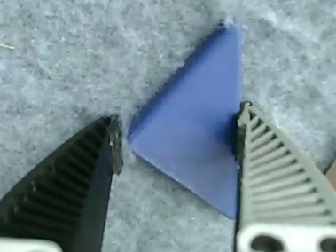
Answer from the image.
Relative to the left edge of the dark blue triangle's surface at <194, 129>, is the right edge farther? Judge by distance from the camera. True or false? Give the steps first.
Normal (right, down, forward): [0.09, 0.46, -0.88]
Result: true
